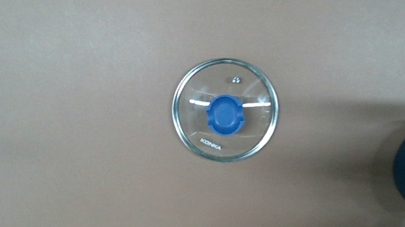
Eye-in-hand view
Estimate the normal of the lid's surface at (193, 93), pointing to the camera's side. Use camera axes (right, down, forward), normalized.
x=-0.04, y=0.12, z=-0.99

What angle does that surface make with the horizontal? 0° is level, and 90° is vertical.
0 degrees

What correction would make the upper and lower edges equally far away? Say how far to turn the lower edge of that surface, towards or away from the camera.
turn it 4 degrees towards the camera

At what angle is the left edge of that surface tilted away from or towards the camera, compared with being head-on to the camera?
4 degrees away

